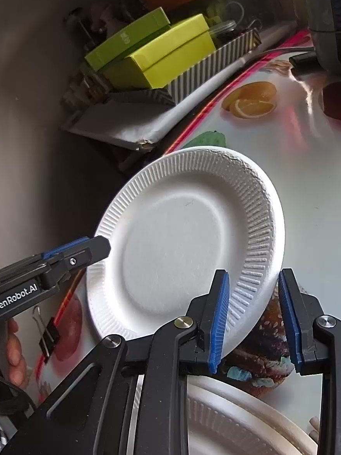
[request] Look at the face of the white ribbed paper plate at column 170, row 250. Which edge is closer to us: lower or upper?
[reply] The lower edge.
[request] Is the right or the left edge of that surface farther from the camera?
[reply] The left edge.
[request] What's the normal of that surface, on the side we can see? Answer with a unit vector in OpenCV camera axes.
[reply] (-0.59, -0.40, -0.70)
